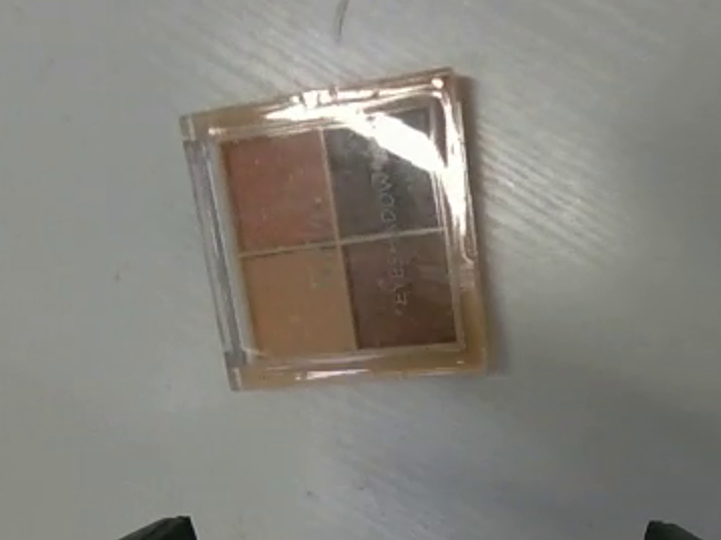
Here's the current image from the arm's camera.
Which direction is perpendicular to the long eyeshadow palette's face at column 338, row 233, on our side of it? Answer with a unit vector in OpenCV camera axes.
(-0.35, 0.07, -0.93)
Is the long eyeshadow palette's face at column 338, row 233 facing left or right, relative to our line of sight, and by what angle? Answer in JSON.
{"direction": "left", "degrees": 22}
